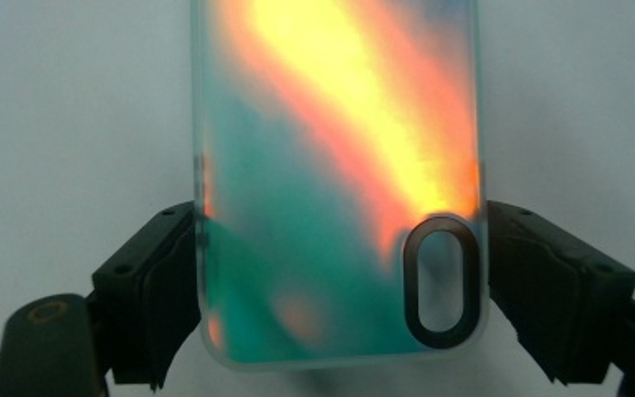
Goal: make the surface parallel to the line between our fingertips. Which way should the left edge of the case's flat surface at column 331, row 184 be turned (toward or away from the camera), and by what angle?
Turn it 3 degrees away from the camera
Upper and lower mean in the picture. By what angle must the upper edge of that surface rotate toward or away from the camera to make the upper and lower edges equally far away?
Turn it 6 degrees toward the camera
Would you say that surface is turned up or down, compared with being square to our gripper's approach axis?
Up
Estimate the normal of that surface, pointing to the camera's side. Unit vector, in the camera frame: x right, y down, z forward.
[0.08, -0.07, -0.99]
